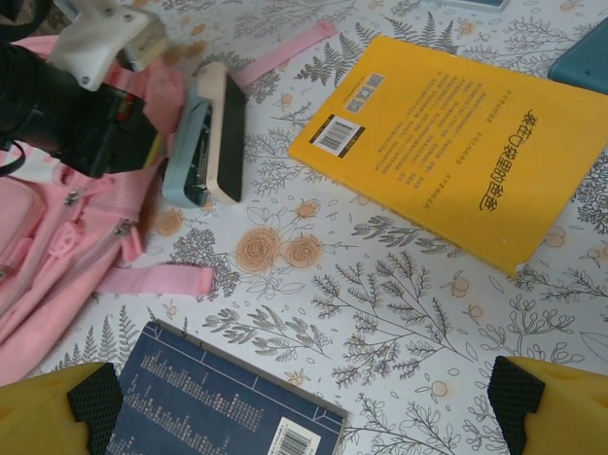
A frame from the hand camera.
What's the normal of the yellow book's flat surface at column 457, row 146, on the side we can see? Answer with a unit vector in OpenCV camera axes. [-0.34, -0.39, -0.86]
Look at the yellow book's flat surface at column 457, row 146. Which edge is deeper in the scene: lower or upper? upper
